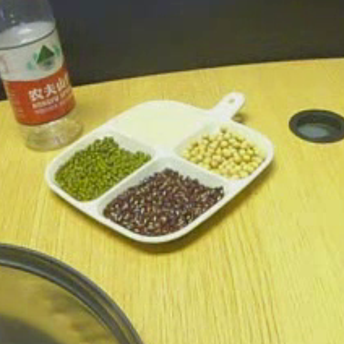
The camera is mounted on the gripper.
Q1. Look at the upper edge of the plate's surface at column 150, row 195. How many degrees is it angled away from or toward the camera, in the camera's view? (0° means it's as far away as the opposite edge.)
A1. 47 degrees away

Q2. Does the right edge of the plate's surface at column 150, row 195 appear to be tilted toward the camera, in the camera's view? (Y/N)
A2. Y

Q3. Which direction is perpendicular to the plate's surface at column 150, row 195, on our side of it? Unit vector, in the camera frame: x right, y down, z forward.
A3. x=-0.17, y=-0.75, z=-0.64

